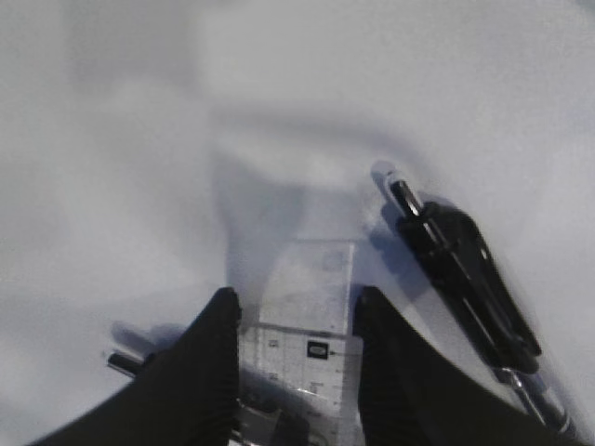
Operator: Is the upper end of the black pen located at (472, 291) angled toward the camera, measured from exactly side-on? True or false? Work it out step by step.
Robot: Ends: upper (397, 170); lower (565, 442)
Axis, lower to upper (right, down, forward): (-0.55, -0.80, -0.23)
Result: True.
